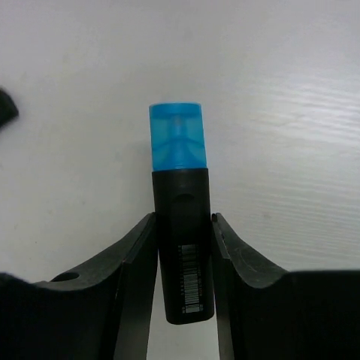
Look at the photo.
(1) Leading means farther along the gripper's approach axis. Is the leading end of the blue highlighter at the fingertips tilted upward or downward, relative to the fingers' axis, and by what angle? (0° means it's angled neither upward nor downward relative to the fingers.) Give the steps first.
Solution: Ends: upper (x=174, y=102); lower (x=191, y=323)
Axis, lower to upper (right, down, forward): [-0.08, -1.00, 0.03]
Fingers: [0.03, -0.76, 0.65]
Result: 39 degrees up
